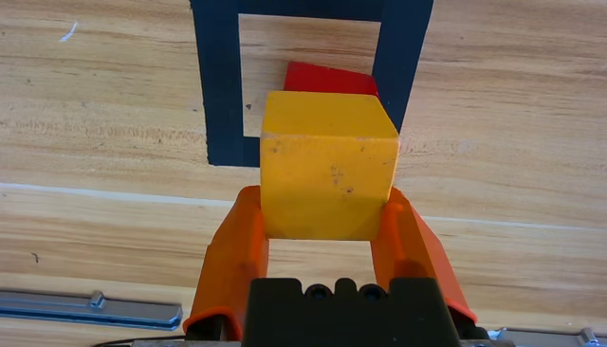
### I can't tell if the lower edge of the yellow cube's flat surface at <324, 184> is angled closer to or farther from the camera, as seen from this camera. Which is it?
farther

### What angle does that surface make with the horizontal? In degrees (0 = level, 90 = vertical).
6°

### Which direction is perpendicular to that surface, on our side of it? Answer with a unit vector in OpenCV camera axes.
[0.02, 0.52, -0.85]

